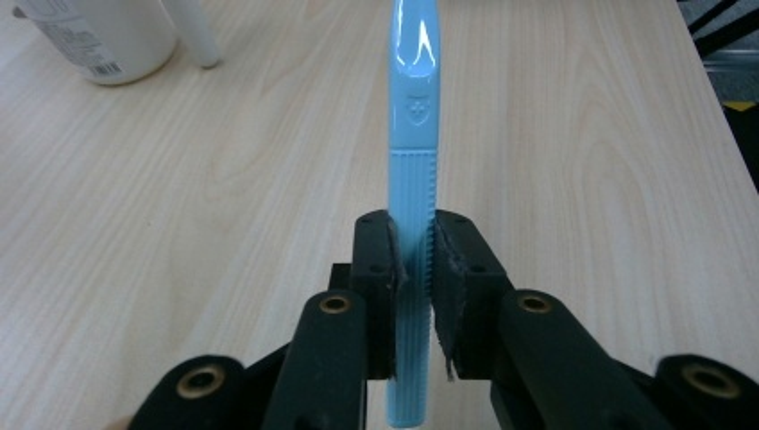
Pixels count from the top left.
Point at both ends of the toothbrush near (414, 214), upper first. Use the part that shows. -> (414, 0) and (414, 428)
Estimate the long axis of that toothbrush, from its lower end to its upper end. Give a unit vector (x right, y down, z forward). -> (-0.03, -0.95, -0.31)
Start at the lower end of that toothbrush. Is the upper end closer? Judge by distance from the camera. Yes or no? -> yes
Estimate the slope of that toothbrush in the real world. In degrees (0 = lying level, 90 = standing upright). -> 51°
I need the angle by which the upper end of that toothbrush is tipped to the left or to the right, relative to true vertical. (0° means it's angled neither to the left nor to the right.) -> right by 2°
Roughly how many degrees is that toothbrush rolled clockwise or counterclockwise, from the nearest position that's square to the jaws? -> CCW by 2°
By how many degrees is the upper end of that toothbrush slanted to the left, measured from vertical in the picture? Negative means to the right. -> 0
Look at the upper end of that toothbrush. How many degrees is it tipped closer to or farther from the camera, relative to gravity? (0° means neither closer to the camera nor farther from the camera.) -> farther by 39°
